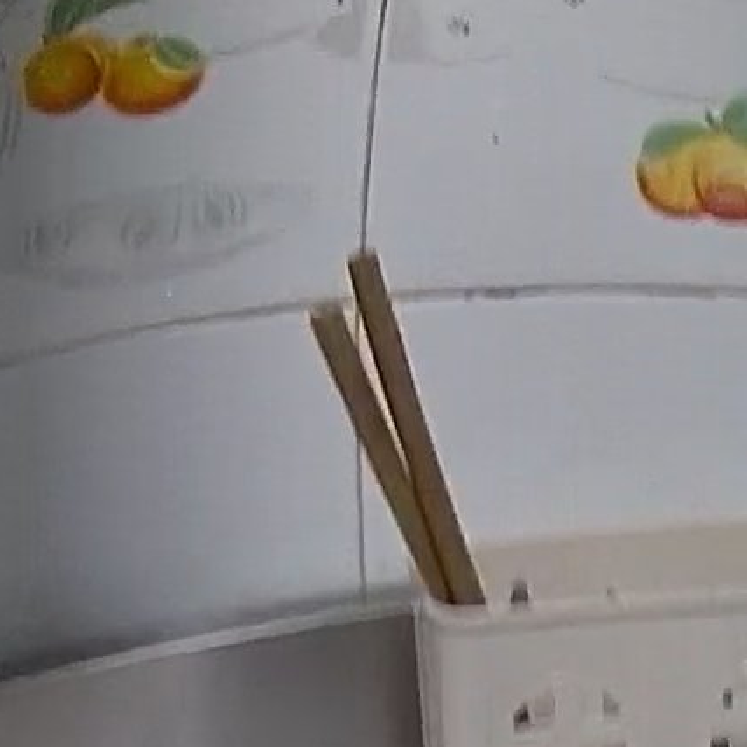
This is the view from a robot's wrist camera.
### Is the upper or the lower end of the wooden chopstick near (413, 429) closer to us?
The upper end

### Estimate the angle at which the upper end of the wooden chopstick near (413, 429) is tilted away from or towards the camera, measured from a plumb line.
17 degrees towards the camera

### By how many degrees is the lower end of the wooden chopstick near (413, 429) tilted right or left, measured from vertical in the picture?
18 degrees right

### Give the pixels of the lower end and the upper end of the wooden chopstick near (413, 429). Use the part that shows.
(473, 606) and (359, 252)

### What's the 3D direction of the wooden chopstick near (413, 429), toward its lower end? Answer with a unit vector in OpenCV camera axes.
(0.31, 0.87, 0.37)

